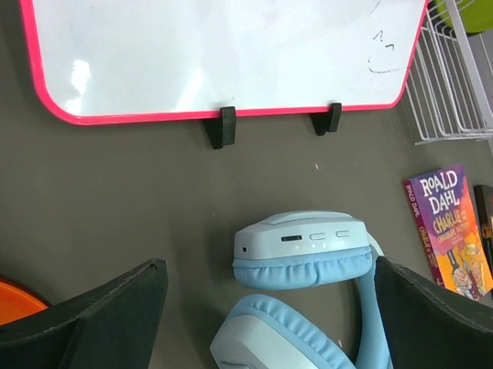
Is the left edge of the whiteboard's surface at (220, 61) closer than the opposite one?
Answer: Yes.
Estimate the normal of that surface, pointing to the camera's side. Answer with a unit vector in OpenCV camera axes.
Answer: x=0.62, y=0.33, z=-0.71
